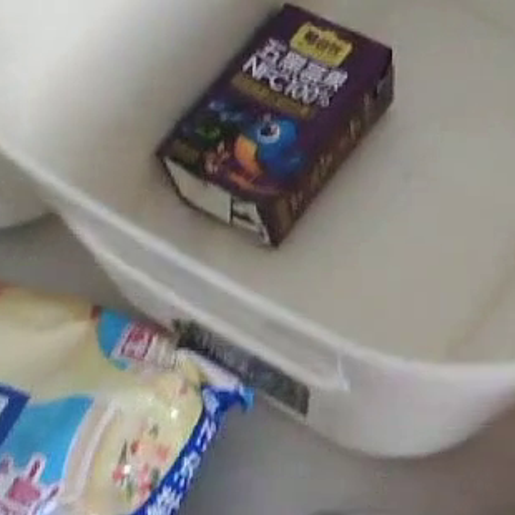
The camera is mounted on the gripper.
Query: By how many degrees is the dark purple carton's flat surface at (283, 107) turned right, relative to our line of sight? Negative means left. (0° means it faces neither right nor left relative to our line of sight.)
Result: -2
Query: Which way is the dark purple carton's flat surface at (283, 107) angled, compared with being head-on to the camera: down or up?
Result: Up.
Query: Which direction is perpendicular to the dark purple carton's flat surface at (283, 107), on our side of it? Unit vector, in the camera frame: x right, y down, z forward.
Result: x=-0.06, y=-0.44, z=-0.89
